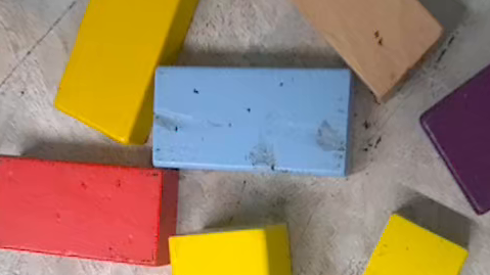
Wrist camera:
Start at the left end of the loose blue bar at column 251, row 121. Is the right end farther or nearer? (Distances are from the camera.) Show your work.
Ends: right column 352, row 126; left column 150, row 116
Axis, left to right (right, down, forward): (0.97, 0.05, -0.23)
Result: nearer
